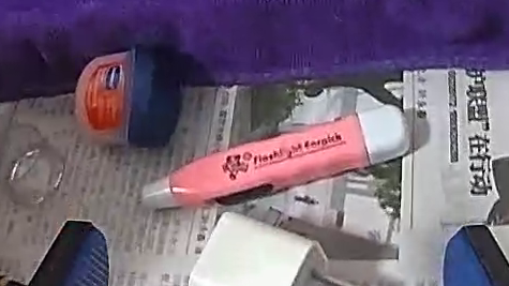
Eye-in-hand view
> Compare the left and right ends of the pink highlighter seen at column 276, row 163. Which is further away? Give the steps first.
Ends: right column 409, row 126; left column 142, row 198
Axis, left to right (right, down, forward): x=0.95, y=-0.26, z=-0.17
Result: Left.
